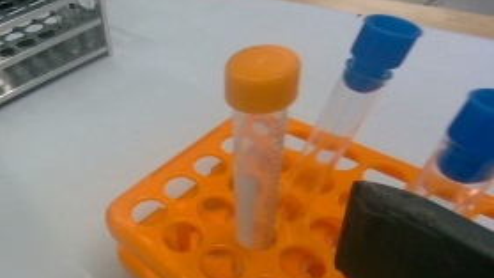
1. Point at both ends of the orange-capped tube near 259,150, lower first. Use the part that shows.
255,249 and 263,45
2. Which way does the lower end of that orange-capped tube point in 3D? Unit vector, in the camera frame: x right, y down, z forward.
[0.01, 0.75, 0.66]
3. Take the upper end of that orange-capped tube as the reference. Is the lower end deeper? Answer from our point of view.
Yes.
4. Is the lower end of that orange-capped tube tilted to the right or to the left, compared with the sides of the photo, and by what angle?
To the left by 2°.
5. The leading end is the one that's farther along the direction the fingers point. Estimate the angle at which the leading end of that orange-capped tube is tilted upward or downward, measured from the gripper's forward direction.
Downward by 60°.
